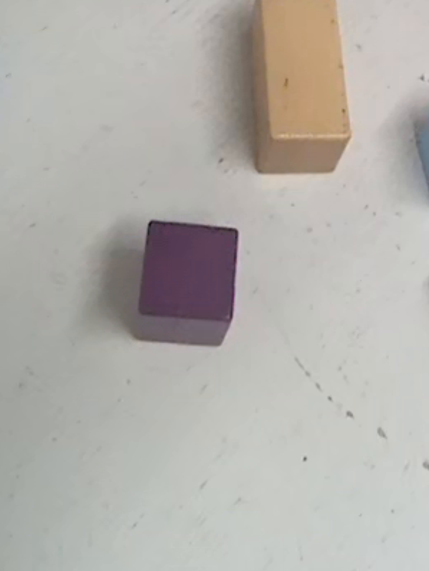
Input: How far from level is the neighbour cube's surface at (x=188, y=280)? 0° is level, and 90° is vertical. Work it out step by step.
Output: Normal (right, down, forward): [-0.03, -0.25, -0.97]
Up: [0.10, -0.30, -0.95]
Result: 8 deg
